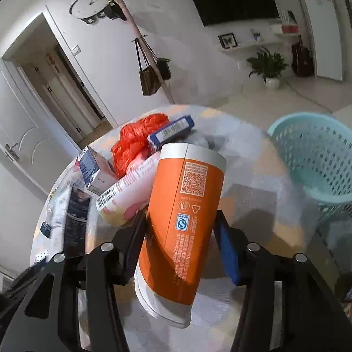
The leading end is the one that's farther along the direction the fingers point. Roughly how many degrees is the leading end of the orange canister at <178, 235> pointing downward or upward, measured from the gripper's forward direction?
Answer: Up by 64 deg
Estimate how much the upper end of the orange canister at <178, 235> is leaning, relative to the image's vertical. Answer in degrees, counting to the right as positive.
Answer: 13
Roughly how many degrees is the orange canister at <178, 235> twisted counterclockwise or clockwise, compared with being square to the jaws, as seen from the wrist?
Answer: CW by 13 deg
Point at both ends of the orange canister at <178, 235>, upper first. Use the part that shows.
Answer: <197, 145> and <157, 323>
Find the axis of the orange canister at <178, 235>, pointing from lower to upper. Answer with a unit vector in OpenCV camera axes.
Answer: [0.21, -0.96, 0.17]
